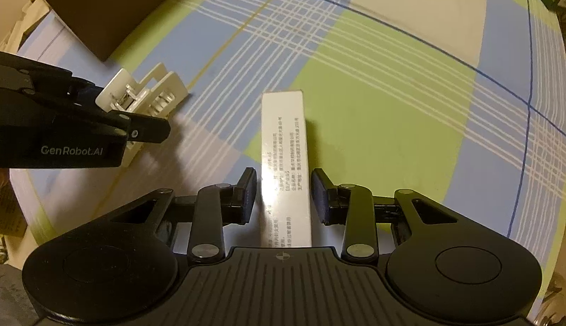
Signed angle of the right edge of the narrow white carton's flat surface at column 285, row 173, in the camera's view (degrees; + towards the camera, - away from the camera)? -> 4
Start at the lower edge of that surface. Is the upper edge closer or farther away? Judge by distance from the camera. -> Farther away.
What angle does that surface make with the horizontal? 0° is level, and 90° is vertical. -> 2°.
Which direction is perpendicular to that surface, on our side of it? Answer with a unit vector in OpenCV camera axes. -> (-0.07, -0.27, -0.96)
